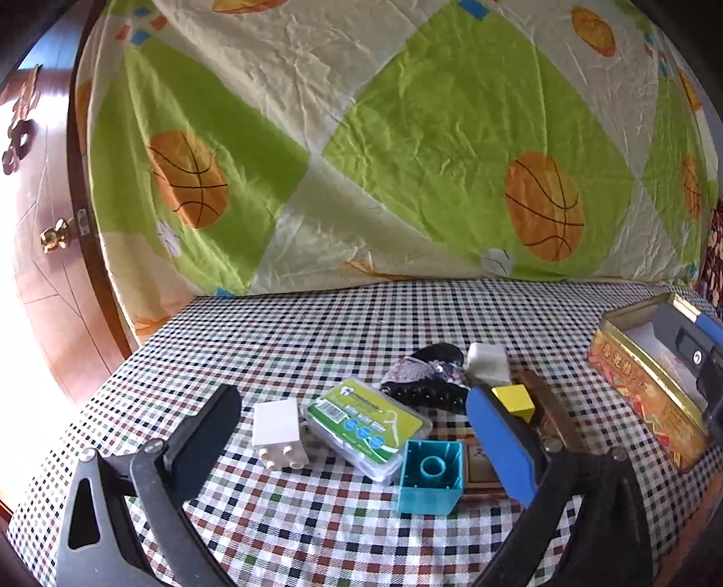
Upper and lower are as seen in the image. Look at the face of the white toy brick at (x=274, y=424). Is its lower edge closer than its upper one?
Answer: Yes
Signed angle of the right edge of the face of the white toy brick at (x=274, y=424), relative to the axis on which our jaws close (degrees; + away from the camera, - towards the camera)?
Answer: -5
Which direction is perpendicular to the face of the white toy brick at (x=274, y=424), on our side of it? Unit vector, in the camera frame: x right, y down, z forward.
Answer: [-0.06, -0.89, -0.45]
